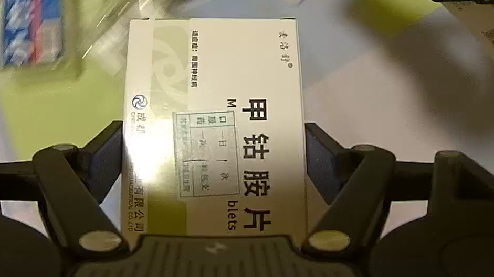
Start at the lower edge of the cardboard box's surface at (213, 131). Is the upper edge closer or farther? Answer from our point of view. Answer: Farther.
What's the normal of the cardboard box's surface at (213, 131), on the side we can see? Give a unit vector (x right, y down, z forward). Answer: [0.07, -0.16, -0.98]
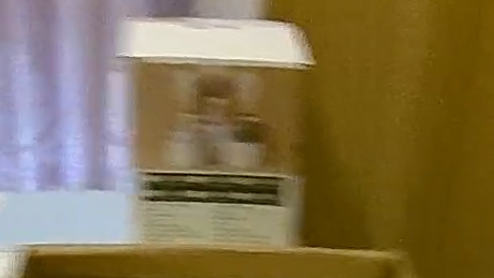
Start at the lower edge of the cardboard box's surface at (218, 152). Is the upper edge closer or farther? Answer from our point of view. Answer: Closer.
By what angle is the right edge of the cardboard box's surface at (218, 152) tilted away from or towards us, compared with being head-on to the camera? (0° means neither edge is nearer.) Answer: 3° away.
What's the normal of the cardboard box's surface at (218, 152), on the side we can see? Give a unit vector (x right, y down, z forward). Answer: [0.09, 0.36, -0.93]
